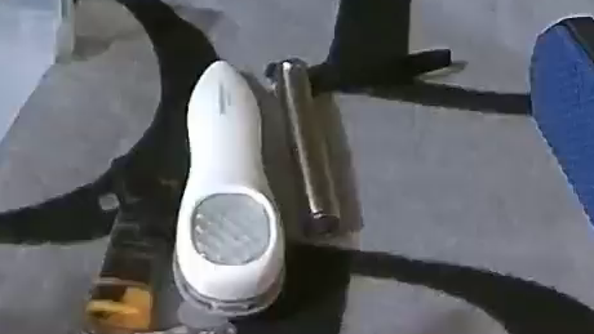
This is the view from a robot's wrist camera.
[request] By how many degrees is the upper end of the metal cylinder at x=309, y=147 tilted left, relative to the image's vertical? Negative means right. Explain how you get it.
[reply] Ends: upper x=288, y=59; lower x=329, y=234
Result: 13
